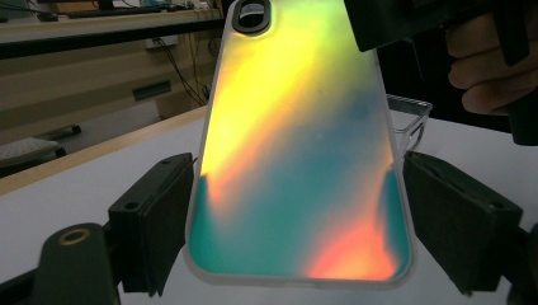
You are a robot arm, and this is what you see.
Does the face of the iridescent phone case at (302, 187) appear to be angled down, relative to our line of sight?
No.
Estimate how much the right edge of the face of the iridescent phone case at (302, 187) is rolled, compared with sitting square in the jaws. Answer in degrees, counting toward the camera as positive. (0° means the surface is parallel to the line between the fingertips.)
2
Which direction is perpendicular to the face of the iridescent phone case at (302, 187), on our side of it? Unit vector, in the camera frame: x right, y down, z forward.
[-0.04, -0.33, -0.94]
